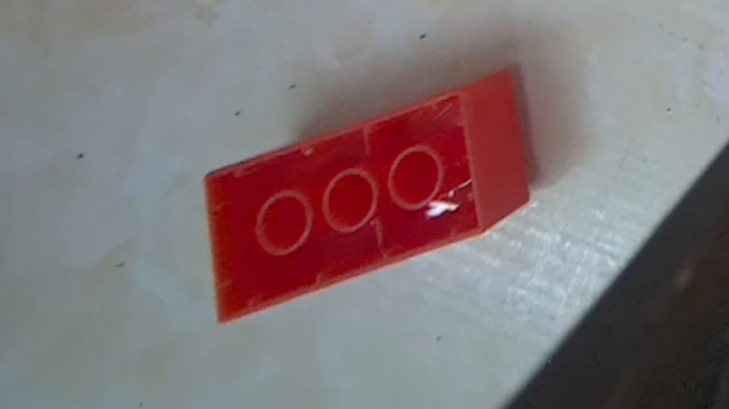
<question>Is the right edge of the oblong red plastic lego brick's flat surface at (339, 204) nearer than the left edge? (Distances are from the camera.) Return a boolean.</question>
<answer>True</answer>
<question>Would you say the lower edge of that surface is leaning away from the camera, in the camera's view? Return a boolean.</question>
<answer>True</answer>
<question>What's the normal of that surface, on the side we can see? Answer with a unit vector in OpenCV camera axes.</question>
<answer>x=-0.57, y=0.23, z=-0.79</answer>
